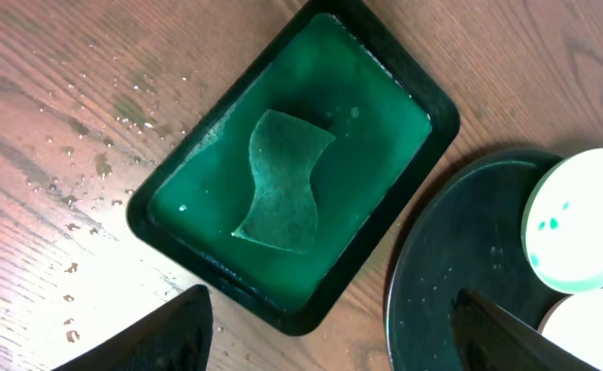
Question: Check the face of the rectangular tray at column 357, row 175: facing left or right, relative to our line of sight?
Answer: Right

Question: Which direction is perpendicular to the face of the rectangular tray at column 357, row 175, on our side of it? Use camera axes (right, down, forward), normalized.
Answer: [0.24, 0.06, -0.97]

